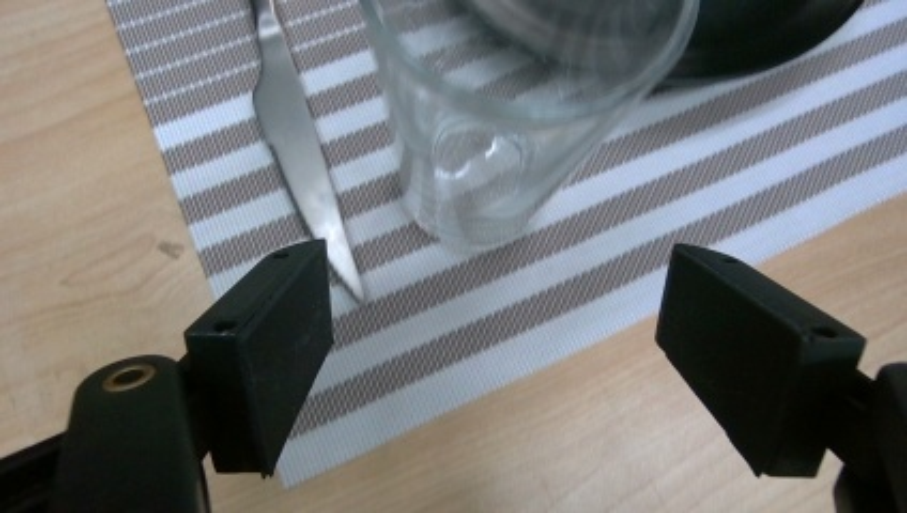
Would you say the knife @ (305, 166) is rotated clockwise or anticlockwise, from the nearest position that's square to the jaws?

anticlockwise

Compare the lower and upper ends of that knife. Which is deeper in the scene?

the upper end

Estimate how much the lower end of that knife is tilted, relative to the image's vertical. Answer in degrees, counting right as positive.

19

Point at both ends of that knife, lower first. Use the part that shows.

(352, 306) and (250, 1)

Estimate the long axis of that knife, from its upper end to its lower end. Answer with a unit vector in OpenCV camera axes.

x=0.35, y=0.92, z=-0.18

